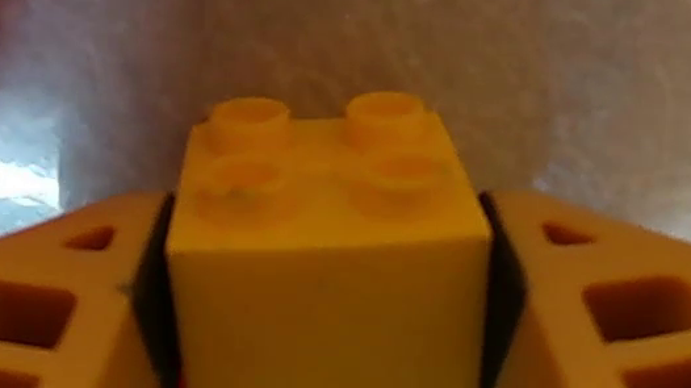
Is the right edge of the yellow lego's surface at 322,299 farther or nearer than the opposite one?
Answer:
farther
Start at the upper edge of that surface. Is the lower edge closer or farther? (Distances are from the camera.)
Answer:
farther
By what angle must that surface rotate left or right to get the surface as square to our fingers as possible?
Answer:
turn it left by 7 degrees
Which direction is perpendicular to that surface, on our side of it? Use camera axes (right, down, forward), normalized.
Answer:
(0.14, 0.44, -0.88)
